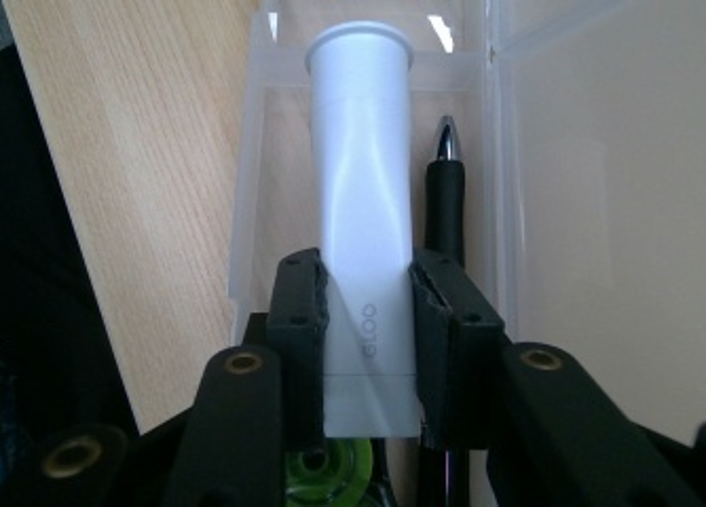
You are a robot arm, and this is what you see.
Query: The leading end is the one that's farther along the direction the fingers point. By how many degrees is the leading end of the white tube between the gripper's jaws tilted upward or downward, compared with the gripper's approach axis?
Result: Upward by 65°.
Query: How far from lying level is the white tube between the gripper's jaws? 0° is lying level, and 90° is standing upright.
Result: 3°.
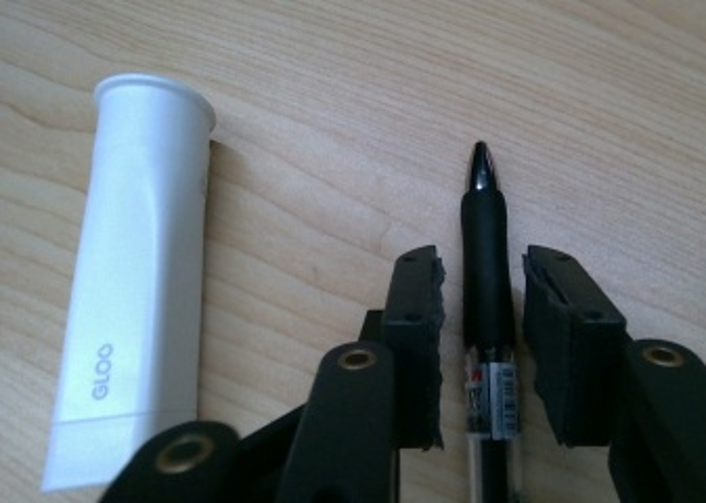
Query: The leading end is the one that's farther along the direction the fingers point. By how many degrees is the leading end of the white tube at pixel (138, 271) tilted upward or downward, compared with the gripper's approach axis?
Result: Upward by 53°.
